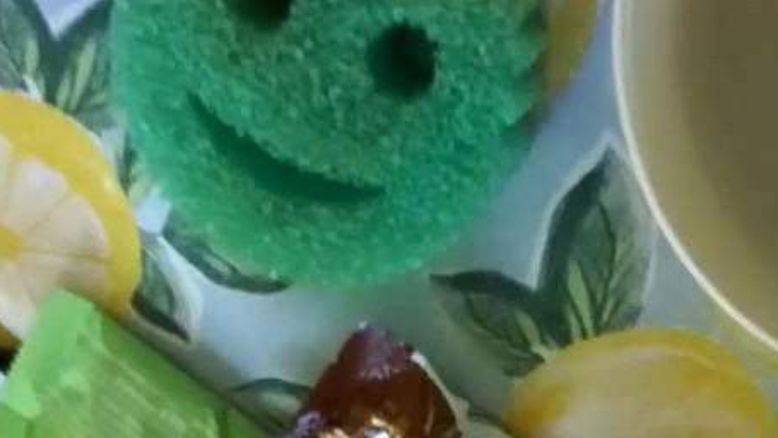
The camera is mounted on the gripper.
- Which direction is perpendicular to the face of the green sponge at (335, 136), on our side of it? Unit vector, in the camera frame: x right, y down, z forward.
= [-0.20, 0.23, -0.95]
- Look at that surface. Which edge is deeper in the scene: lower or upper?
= lower
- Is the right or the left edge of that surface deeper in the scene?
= left
